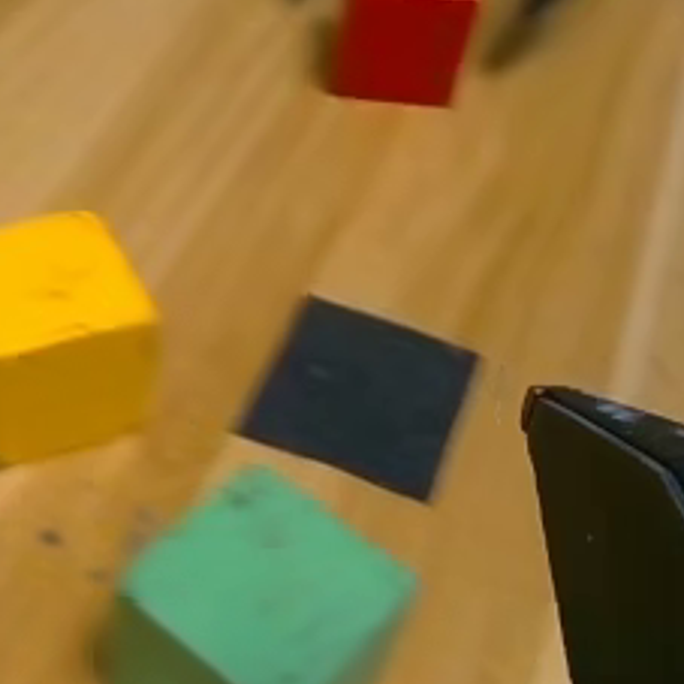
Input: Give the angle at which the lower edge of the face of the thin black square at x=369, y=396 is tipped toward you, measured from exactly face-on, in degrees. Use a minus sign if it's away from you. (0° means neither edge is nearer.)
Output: 43
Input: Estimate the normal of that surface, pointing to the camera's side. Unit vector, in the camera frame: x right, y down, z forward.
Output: x=0.17, y=-0.71, z=-0.69
